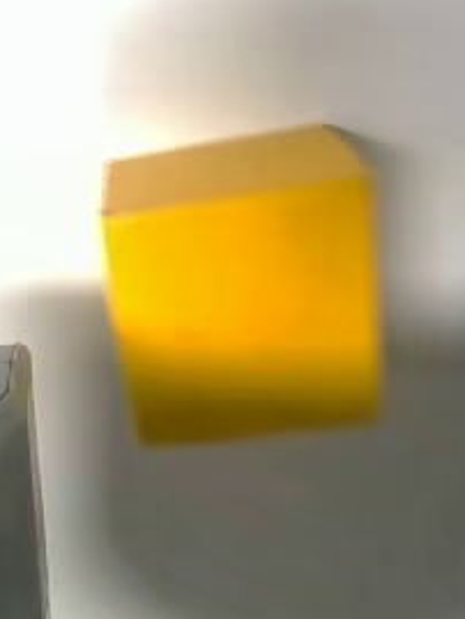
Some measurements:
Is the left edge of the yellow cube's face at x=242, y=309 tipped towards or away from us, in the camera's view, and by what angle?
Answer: towards by 6 degrees
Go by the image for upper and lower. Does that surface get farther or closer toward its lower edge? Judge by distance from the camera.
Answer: farther
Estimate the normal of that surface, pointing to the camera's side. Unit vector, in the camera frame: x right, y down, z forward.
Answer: [0.09, 0.32, -0.94]
